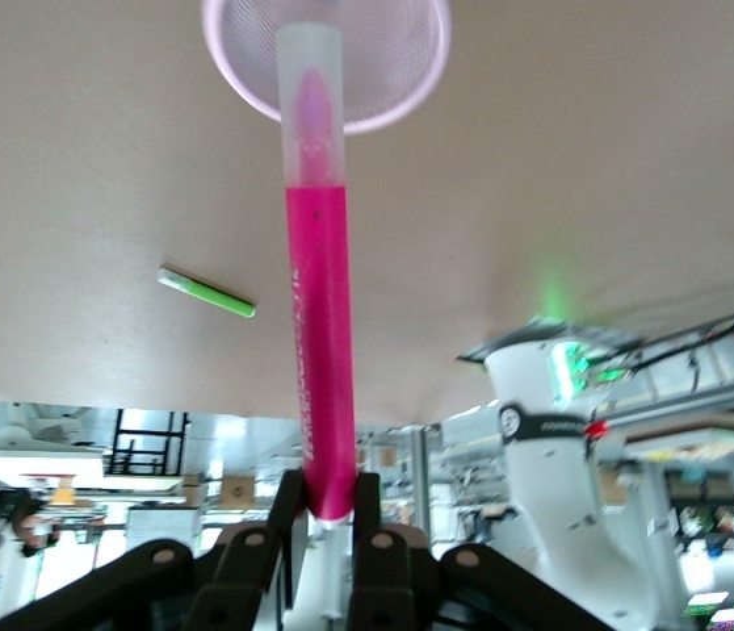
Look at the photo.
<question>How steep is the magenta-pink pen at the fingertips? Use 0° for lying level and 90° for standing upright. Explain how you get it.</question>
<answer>Ends: lower (334, 522); upper (303, 22)
Axis, upper to lower (right, down, forward): (0.04, 0.97, 0.26)
Up: (0.01, 0.92, -0.39)
Result: 52°.</answer>
